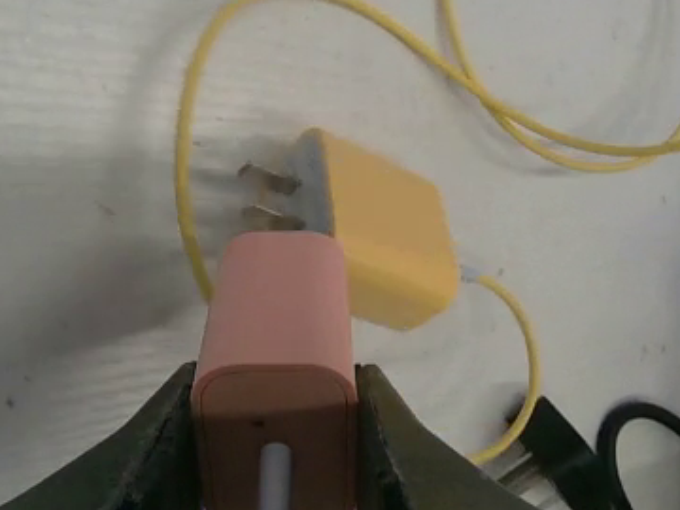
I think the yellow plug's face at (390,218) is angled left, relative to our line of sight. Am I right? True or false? false
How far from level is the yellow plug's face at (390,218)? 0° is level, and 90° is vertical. 34°
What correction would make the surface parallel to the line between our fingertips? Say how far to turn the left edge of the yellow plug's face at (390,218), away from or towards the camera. turn it away from the camera by 35°
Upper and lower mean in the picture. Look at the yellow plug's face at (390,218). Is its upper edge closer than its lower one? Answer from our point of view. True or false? false
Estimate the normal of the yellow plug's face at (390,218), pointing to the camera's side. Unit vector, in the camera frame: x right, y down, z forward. x=0.60, y=-0.46, z=-0.66
